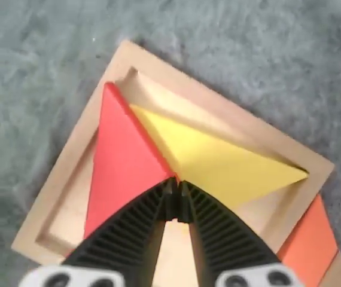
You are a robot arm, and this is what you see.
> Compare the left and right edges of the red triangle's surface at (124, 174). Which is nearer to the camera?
the right edge
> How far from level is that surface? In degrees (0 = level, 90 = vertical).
18°
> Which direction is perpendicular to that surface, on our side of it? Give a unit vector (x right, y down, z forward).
[-0.32, 0.01, -0.95]
